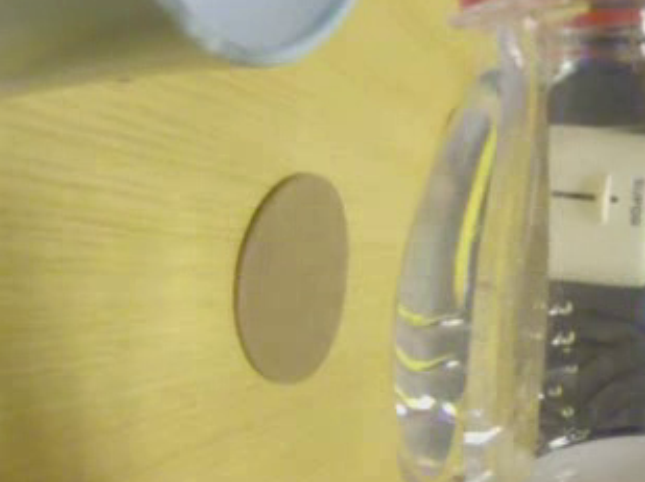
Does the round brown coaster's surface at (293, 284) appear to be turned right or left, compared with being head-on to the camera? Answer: Right.
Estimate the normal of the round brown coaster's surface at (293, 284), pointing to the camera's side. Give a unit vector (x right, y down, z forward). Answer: (0.85, 0.04, -0.53)
